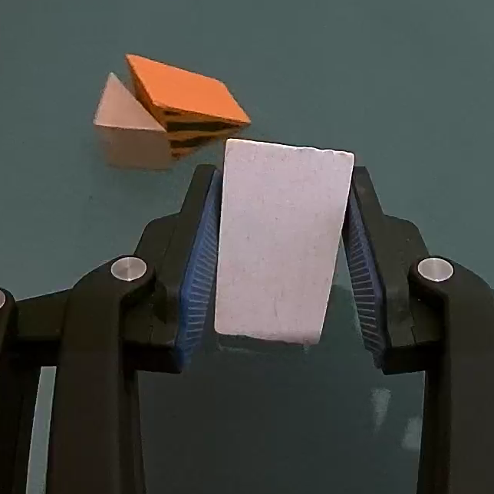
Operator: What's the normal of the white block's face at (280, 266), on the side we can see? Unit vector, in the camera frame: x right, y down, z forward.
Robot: [-0.10, 0.54, -0.84]
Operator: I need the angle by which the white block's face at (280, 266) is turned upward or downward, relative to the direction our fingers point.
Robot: Up by 6 deg.
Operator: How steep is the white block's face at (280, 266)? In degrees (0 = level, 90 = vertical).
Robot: 55 deg.
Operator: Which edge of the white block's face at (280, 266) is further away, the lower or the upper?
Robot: Lower.
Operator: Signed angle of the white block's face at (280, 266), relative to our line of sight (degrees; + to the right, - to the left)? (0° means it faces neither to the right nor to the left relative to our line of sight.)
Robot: -2
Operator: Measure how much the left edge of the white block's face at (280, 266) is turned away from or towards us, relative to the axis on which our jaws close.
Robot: Away by 3 deg.
